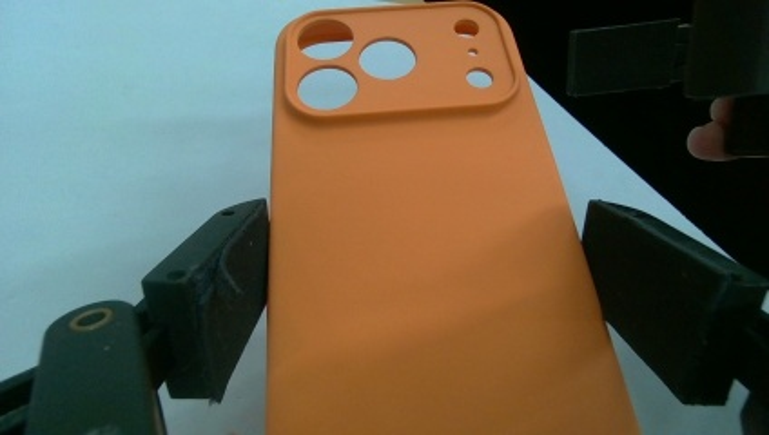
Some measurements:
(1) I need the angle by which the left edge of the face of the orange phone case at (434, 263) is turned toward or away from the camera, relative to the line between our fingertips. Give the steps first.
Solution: Normal (right, down, forward): [0.01, -0.37, -0.93]
Line between the fingertips: [1.00, 0.01, 0.00]
Result: 1 degree toward.
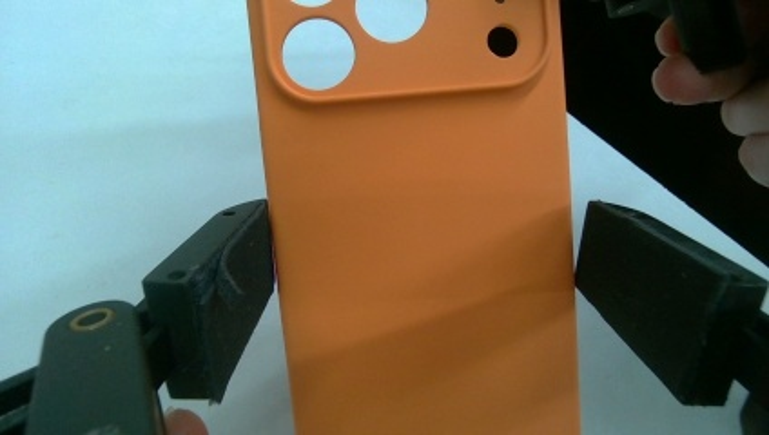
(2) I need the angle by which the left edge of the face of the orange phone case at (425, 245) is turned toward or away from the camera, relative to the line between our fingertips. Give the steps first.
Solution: Normal (right, down, forward): [0.03, -0.03, -1.00]
Line between the fingertips: [1.00, 0.01, 0.00]
Result: 2 degrees toward.
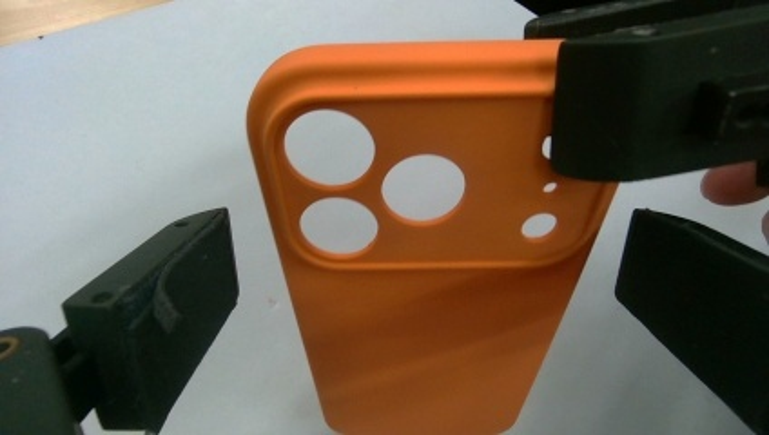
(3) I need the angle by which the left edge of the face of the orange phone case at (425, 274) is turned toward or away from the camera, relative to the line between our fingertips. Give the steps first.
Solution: Normal (right, down, forward): [-0.01, 0.62, -0.79]
Line between the fingertips: [1.00, 0.01, 0.00]
Result: 0 degrees.
